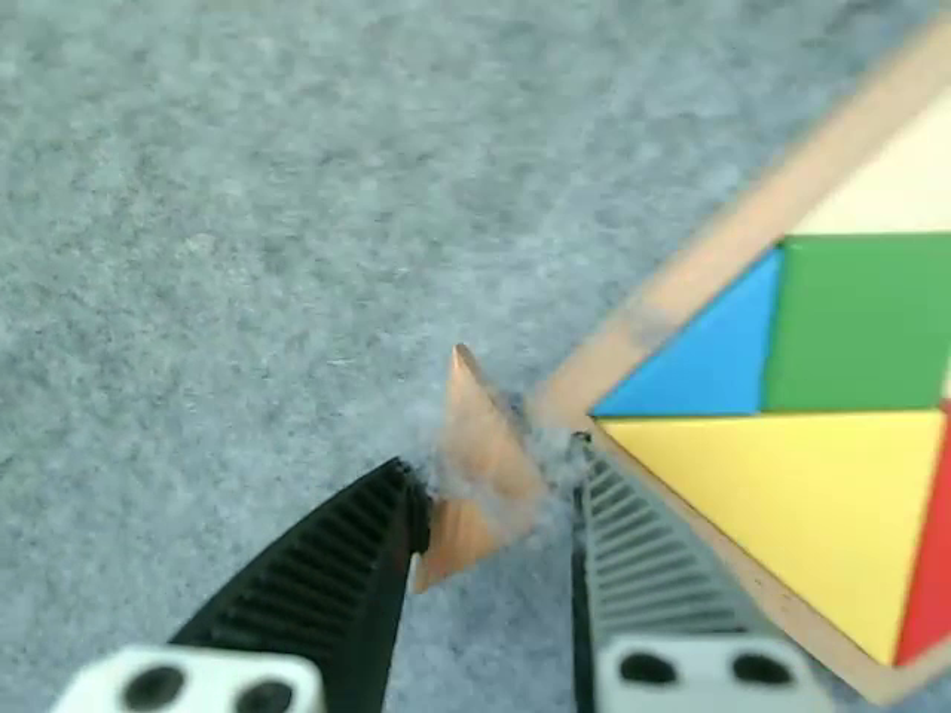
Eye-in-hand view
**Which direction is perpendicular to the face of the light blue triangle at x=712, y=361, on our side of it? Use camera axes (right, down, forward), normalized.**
[-0.08, 0.34, -0.94]

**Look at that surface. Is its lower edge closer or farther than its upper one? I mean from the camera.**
farther

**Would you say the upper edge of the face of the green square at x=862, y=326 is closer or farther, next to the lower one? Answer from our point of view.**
closer

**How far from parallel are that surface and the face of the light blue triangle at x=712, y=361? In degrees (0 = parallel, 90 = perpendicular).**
1°

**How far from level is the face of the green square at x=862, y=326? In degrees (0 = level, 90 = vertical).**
0°

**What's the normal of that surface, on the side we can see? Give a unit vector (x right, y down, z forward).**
[-0.06, 0.36, -0.93]

